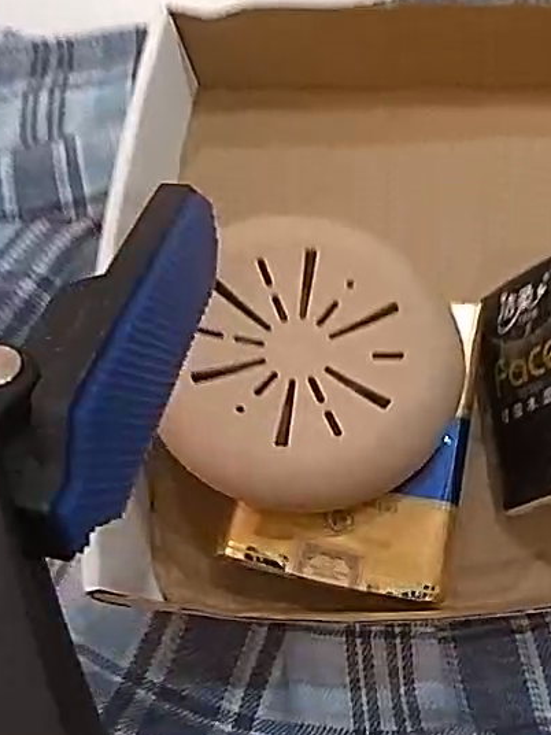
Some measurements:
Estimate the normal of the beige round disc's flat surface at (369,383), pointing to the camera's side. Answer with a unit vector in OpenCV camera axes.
[-0.08, -0.35, -0.93]
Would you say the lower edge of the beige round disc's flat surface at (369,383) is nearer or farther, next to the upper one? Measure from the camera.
Nearer
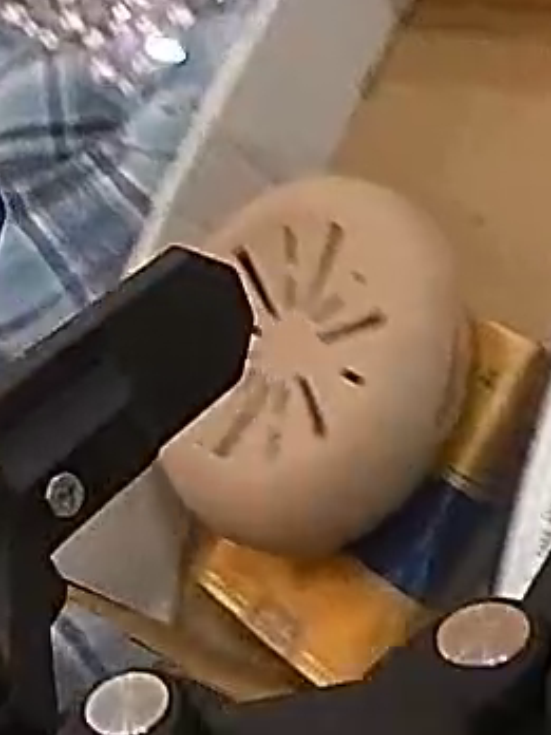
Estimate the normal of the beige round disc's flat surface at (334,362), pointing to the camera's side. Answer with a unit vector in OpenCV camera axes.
[-0.58, -0.38, -0.72]
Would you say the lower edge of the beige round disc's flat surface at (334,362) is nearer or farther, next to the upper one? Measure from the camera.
Nearer
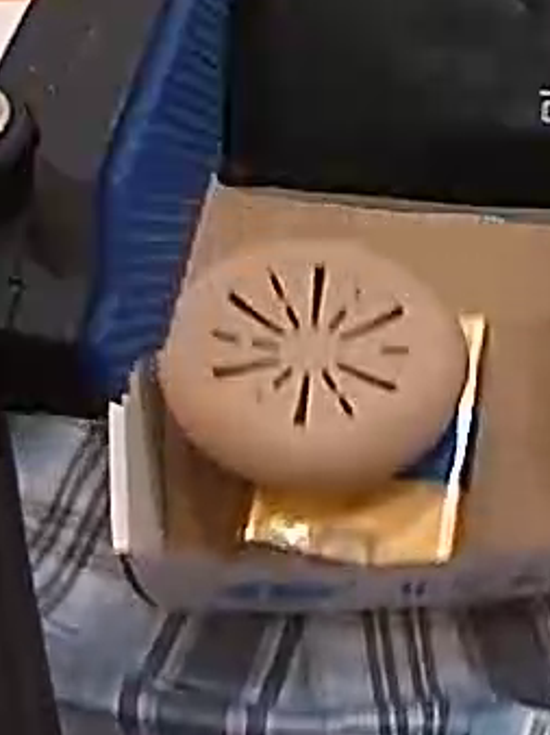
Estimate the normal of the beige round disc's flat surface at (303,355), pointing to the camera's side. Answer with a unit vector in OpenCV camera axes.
[-0.07, -0.52, -0.85]
